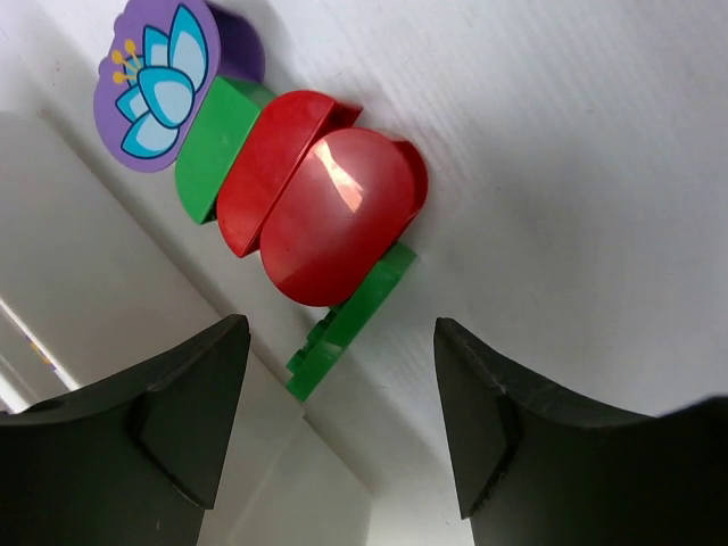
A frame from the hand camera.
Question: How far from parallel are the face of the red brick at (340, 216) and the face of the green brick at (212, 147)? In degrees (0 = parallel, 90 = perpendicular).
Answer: 2 degrees

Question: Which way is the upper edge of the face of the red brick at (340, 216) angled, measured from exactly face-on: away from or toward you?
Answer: Toward me

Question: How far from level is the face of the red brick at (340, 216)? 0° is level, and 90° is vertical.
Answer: 1 degree

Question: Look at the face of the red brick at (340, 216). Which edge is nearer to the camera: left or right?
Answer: The right edge

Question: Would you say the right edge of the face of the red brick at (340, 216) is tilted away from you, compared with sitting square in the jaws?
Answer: No

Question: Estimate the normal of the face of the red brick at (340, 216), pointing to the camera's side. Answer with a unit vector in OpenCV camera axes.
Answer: (-0.25, 0.29, -0.93)

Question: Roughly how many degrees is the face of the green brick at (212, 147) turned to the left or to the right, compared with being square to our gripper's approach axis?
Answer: 19 degrees to the left

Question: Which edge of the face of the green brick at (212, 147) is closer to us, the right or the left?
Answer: The right edge

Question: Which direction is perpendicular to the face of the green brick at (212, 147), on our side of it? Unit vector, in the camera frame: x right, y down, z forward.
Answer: (-0.27, 0.27, -0.92)

